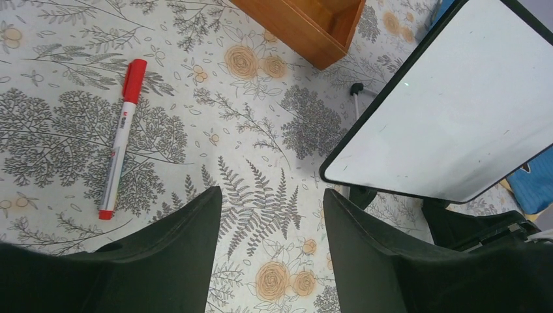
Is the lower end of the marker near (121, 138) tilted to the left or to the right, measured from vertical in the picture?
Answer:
To the left.
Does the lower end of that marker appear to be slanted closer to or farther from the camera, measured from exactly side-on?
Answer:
Closer to the camera.
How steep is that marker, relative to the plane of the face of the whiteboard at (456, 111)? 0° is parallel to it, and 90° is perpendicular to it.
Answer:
52°.
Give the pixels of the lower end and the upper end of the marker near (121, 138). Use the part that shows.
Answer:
(104, 219) and (138, 58)
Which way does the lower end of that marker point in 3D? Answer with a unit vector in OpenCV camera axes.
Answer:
(-0.09, 0.97, -0.20)
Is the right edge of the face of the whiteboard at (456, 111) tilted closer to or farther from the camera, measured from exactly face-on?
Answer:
Farther from the camera.
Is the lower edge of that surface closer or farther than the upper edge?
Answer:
Farther.
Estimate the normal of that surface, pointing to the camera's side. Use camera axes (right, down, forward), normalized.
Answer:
(0.24, 0.69, -0.68)
